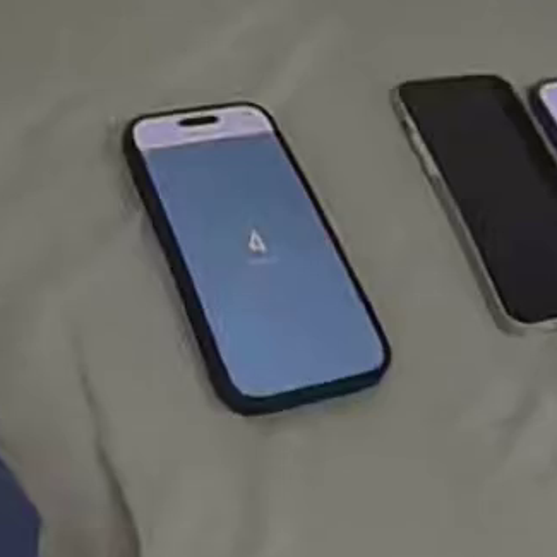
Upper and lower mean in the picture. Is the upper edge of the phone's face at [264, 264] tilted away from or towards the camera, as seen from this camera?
away from the camera
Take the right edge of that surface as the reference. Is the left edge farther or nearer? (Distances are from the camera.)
nearer
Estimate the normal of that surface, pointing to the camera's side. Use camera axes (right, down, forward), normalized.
x=0.29, y=-0.59, z=-0.75
